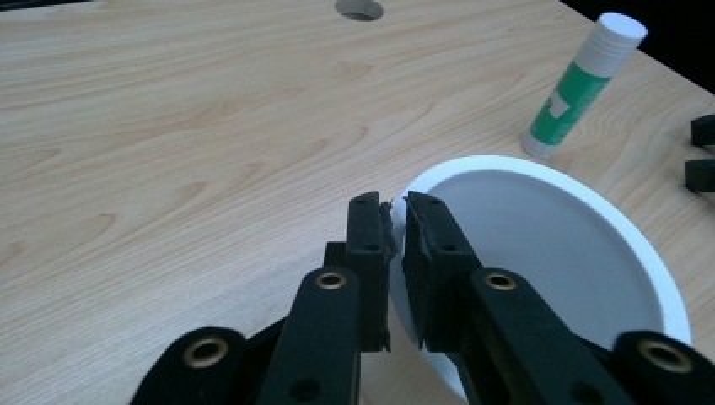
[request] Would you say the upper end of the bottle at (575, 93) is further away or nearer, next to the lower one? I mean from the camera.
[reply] nearer
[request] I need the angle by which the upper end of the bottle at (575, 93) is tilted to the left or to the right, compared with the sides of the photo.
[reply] 36 degrees to the right
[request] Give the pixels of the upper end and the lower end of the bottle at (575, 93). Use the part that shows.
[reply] (630, 18) and (530, 154)
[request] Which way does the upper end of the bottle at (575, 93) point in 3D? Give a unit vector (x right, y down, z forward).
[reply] [0.13, -0.58, -0.80]
